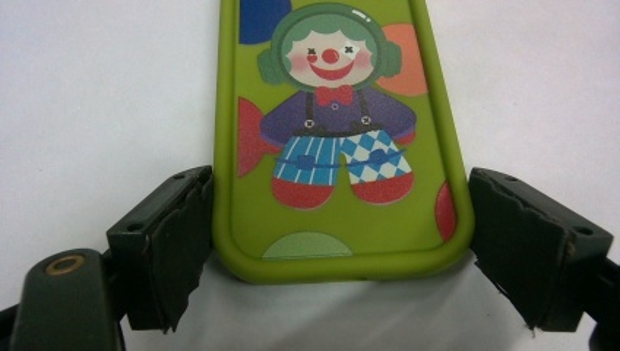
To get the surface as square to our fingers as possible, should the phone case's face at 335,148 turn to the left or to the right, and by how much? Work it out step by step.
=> Normal (right, down, forward): x=0.00, y=-0.33, z=-0.94
Fingers: x=0.00, y=-0.30, z=0.95
Result: 0 degrees
